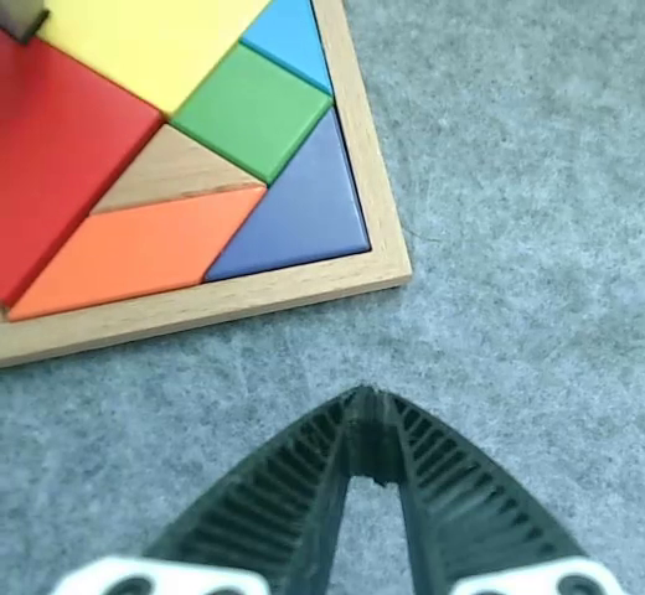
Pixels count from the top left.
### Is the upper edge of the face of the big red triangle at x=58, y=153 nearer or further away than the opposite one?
further away

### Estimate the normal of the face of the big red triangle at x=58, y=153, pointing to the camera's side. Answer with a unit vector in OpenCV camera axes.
(-0.04, -0.26, -0.97)

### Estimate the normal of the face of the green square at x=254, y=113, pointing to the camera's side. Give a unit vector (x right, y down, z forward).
(-0.03, -0.27, -0.96)

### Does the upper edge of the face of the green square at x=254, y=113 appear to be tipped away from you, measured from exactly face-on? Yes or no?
yes

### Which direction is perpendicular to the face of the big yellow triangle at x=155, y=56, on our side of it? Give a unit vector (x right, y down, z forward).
(-0.04, -0.29, -0.96)

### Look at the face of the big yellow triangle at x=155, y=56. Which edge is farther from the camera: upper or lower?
upper

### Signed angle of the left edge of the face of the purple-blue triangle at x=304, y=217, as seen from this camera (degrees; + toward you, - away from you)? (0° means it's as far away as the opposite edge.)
-3

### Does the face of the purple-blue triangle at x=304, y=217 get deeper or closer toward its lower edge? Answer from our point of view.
closer

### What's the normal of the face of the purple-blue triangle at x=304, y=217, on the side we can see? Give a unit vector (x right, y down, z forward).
(-0.02, -0.23, -0.97)

